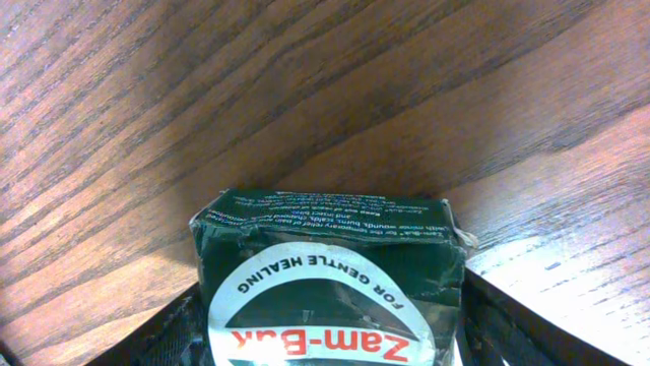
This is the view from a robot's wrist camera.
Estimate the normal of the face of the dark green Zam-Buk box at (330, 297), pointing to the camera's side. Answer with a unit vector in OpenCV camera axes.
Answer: [-0.09, 0.23, -0.97]
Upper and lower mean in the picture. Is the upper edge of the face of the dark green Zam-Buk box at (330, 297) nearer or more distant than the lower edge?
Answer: nearer
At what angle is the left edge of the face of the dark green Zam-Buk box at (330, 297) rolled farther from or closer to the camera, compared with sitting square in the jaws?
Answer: farther by 5 degrees
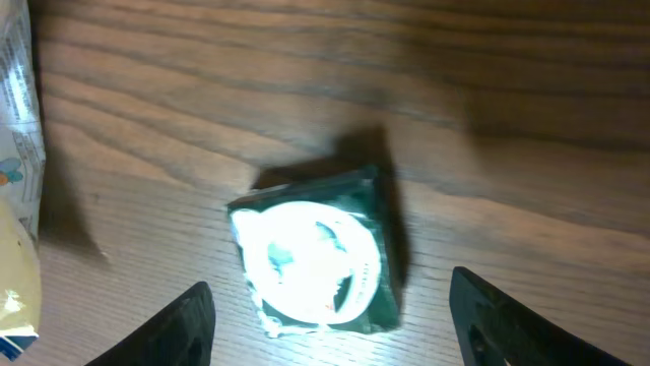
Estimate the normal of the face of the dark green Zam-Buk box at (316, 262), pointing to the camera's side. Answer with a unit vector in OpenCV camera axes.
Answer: [-0.21, 0.24, -0.95]
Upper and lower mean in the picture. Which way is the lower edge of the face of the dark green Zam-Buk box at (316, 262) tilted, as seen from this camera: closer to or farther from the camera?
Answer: farther
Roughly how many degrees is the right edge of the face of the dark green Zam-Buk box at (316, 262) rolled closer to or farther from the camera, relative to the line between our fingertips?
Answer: closer by 12 degrees
